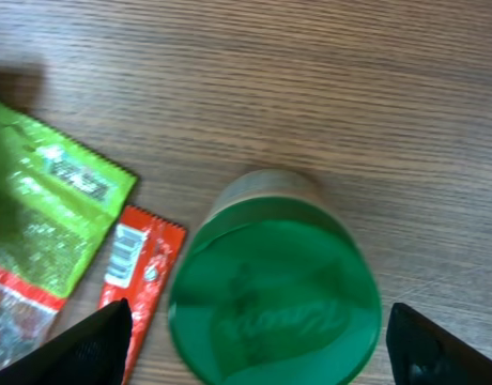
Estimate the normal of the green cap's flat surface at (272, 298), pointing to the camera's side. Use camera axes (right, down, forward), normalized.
[-0.08, 0.23, -0.97]
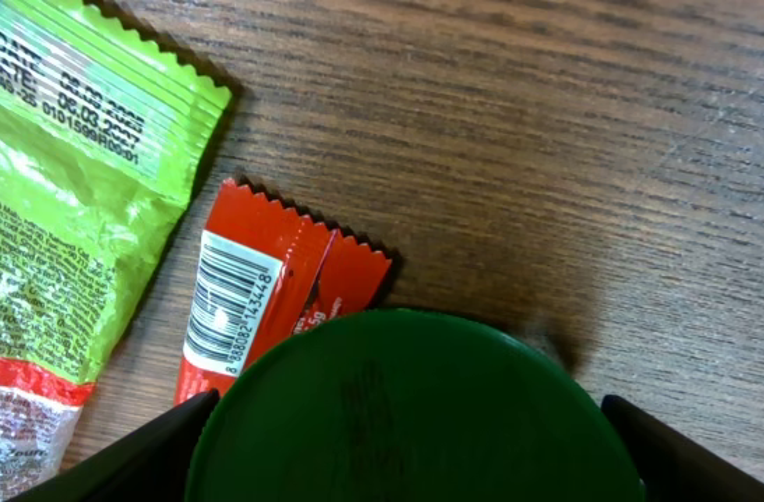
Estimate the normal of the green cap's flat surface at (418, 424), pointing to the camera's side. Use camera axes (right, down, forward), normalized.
[0.06, -0.74, -0.67]
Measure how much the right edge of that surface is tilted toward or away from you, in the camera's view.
7 degrees away.
